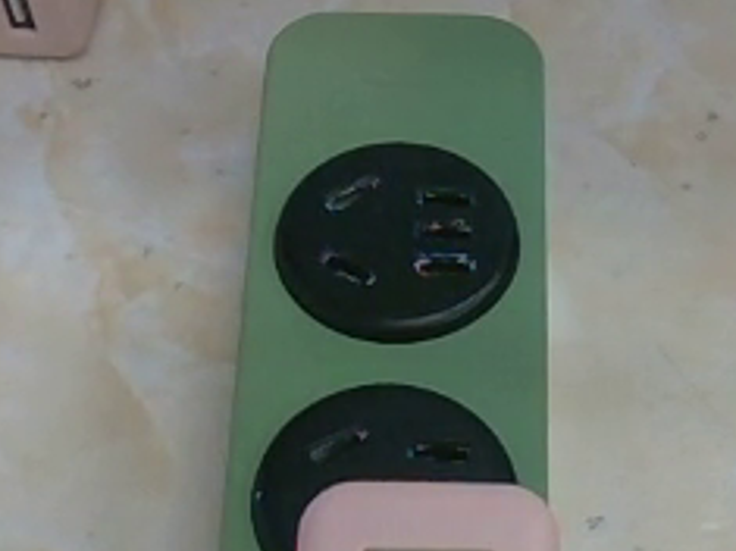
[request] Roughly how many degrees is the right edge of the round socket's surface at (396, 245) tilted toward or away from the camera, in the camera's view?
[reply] 2 deg toward
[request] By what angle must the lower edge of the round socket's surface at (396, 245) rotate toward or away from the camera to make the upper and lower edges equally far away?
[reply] turn it 40 deg away from the camera
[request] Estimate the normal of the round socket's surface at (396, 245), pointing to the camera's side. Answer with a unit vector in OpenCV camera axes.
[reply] [-0.04, -0.63, -0.77]
